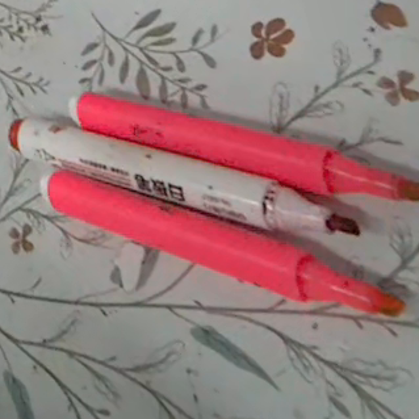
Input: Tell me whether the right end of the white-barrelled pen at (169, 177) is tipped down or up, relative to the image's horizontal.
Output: down
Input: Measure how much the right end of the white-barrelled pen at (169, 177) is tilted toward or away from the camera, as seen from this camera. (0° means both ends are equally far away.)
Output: 29 degrees toward the camera
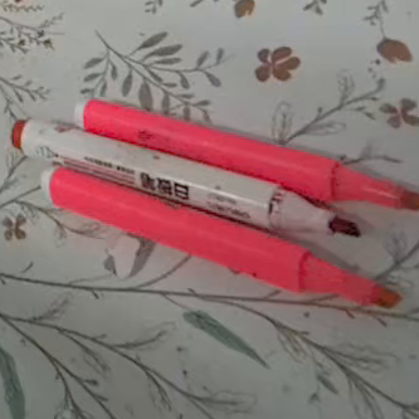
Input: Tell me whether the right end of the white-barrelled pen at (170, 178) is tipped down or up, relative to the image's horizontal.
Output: down
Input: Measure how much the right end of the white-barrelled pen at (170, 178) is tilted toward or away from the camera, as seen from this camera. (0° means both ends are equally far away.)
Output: 22 degrees toward the camera
